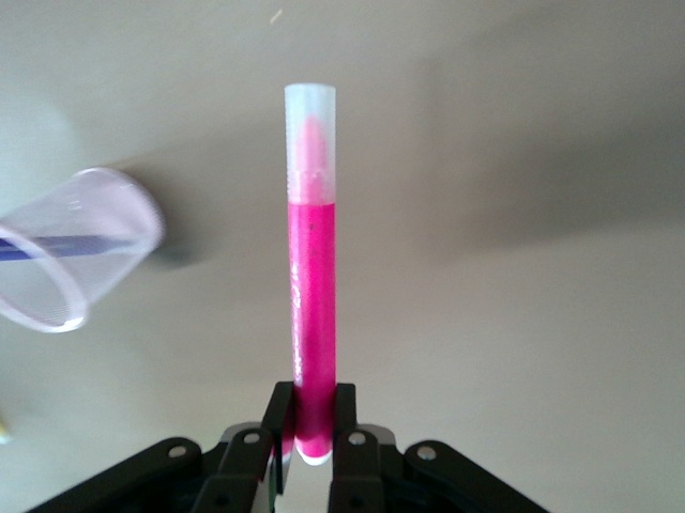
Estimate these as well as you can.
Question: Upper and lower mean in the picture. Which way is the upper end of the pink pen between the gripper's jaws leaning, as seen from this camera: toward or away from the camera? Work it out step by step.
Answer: Ends: upper (x=310, y=84); lower (x=314, y=464)
Axis, lower to upper (right, down, forward): [0.00, -0.98, -0.21]
Result: toward

